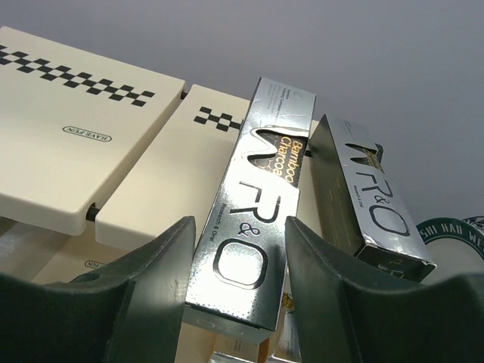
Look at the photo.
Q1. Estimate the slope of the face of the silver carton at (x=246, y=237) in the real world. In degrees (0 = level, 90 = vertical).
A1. 12°

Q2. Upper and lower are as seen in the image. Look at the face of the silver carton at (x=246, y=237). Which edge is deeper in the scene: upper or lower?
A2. upper

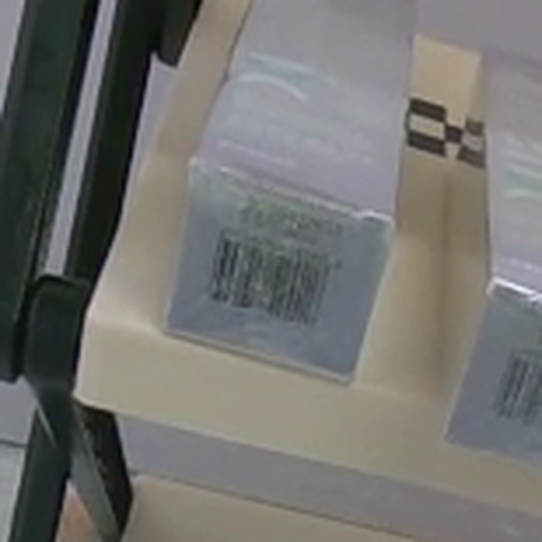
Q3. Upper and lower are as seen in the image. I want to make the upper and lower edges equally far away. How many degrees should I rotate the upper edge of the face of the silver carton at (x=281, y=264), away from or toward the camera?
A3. turn it away from the camera by 26°

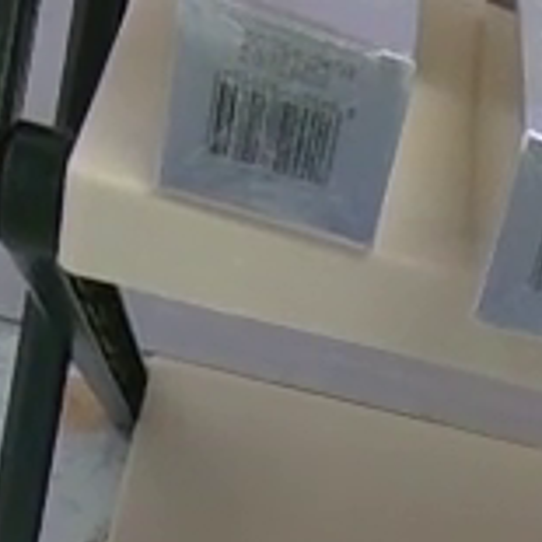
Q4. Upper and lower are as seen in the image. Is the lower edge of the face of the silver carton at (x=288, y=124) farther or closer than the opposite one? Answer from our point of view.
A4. farther

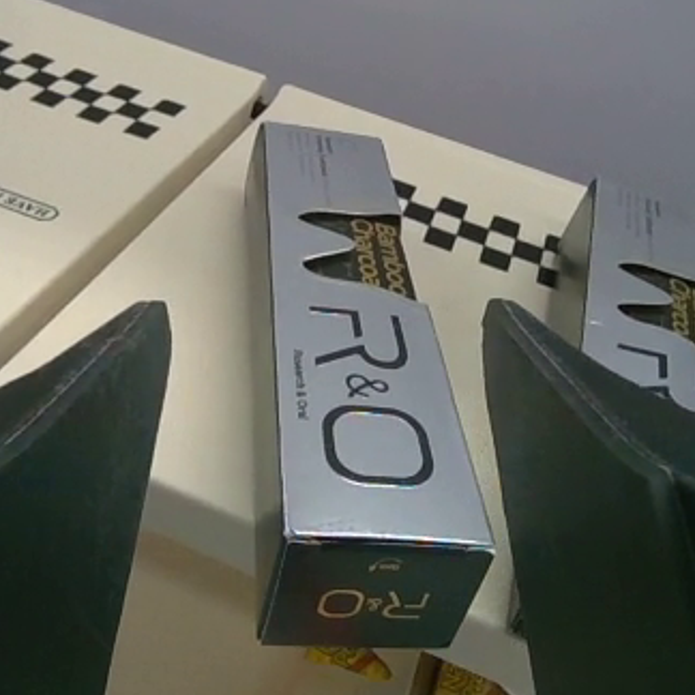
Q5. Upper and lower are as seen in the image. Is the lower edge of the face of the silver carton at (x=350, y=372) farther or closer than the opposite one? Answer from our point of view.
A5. closer

